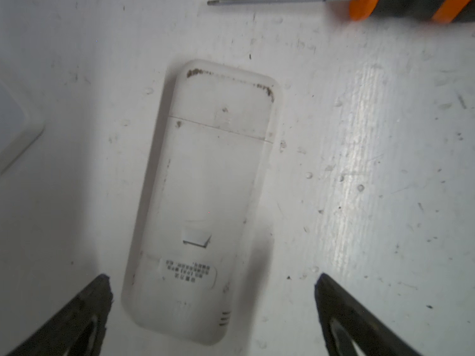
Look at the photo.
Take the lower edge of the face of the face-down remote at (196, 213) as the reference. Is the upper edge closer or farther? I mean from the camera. Closer.
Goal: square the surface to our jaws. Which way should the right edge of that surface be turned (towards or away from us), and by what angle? Turn it away from us by 2°.
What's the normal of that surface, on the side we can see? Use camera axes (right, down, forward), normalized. [0.10, 0.13, -0.99]
